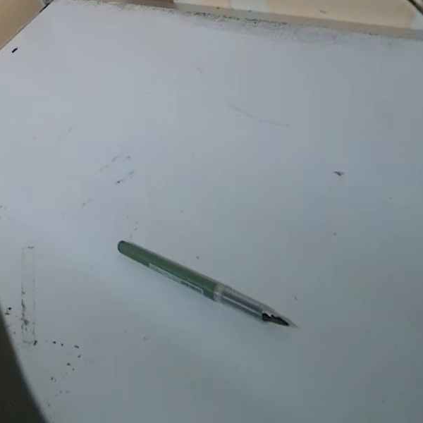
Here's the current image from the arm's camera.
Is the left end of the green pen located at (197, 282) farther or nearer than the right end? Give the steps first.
Ends: left (117, 244); right (293, 326)
Axis, right to left (right, down, forward): [-0.91, -0.23, 0.35]
Result: farther

